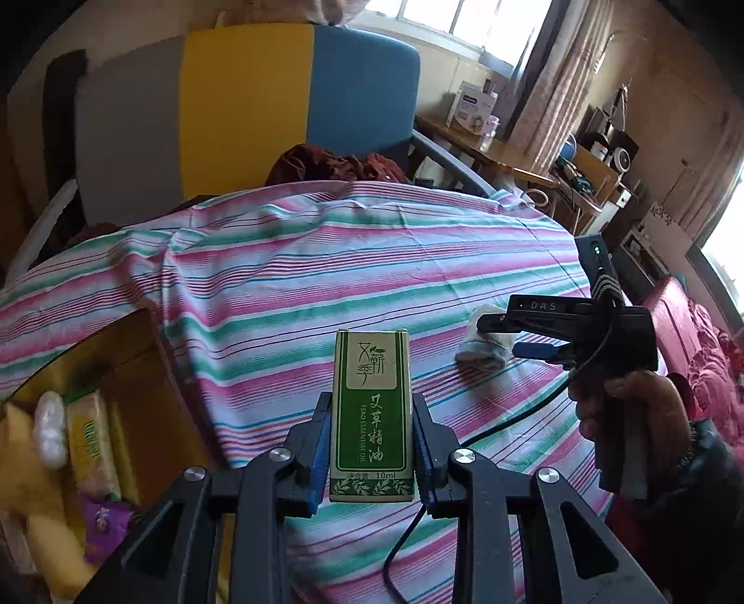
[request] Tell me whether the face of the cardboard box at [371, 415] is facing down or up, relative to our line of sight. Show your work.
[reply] Normal (right, down, forward): (-0.02, -0.55, -0.83)
Result: up
